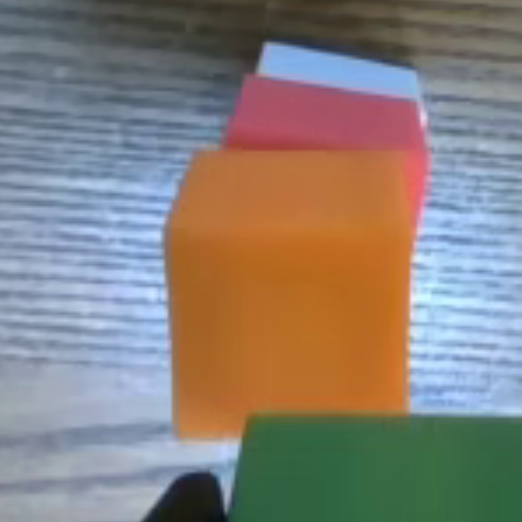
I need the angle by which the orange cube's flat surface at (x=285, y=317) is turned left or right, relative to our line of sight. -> 3° left.
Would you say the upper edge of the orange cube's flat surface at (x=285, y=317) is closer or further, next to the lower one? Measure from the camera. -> Closer.
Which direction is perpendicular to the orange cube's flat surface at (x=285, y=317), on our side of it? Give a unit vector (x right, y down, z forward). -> x=-0.07, y=0.30, z=-0.95
